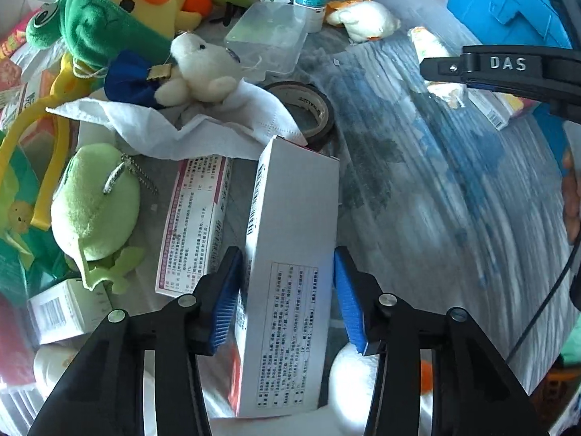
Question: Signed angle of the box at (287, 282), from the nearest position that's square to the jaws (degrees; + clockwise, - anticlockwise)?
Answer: 6

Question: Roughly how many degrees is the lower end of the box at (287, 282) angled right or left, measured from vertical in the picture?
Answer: 5 deg left.

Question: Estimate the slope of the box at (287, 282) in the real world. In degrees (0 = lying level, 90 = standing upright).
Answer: 3 deg.

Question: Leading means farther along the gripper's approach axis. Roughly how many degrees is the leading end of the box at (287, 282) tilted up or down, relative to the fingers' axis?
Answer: 54 deg up.

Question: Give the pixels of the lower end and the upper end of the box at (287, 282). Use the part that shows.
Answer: (273, 421) and (300, 139)

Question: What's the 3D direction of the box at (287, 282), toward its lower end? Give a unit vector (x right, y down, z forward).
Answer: x=-0.09, y=0.97, z=-0.23

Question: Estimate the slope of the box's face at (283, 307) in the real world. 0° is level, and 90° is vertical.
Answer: 12 deg.

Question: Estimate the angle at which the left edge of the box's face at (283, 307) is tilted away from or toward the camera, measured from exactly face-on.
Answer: 14 deg toward.

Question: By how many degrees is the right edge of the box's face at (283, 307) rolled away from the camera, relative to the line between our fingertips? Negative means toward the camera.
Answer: 14

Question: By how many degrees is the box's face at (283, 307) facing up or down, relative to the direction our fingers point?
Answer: 33 deg up.

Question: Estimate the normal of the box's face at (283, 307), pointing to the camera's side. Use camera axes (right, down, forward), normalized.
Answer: x=0.27, y=-0.18, z=-0.95

